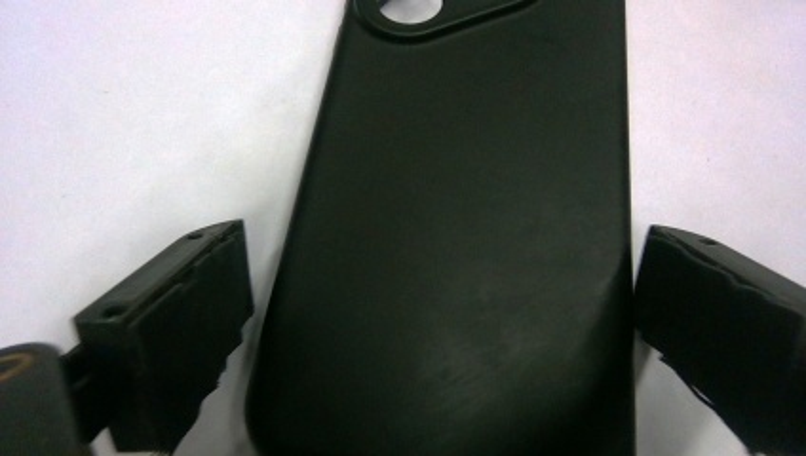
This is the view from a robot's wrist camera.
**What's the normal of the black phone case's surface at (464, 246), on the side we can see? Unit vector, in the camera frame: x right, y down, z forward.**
(0.00, -0.28, -0.96)

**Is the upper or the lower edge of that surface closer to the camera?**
Lower

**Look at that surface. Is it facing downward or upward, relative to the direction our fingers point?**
Up

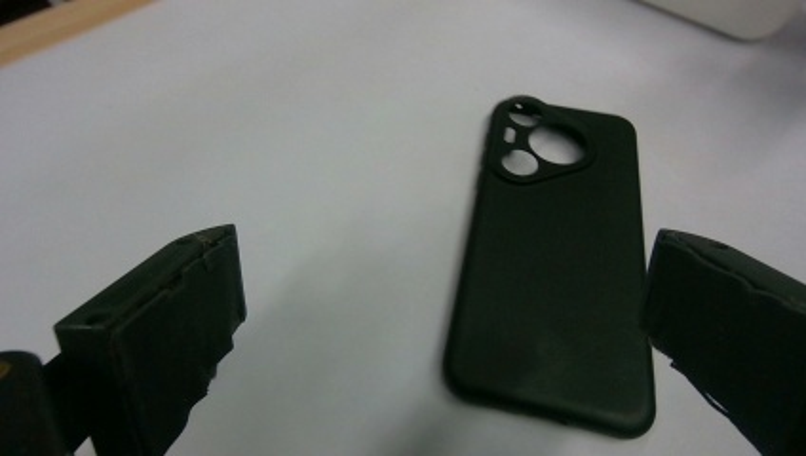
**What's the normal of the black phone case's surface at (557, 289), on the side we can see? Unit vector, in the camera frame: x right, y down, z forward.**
(-0.01, -0.54, -0.84)

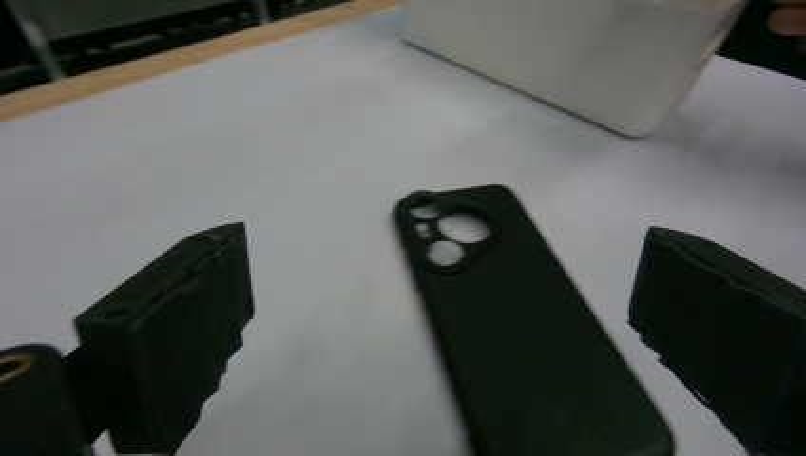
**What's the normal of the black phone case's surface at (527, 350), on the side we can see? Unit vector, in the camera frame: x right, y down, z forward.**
(0.03, -0.70, -0.72)

